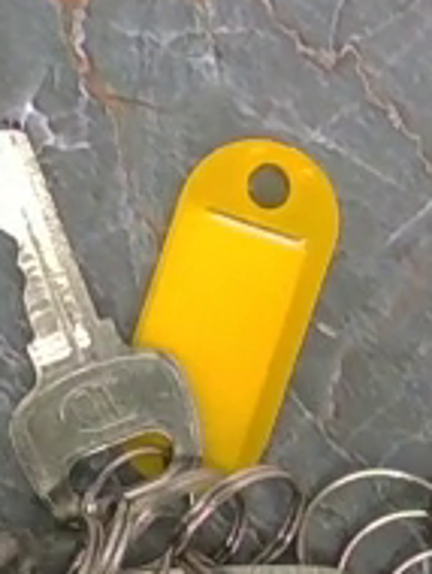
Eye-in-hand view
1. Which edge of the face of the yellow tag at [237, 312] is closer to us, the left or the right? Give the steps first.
Normal (right, down, forward): (0.28, -0.12, -0.95)
Result: The left edge.
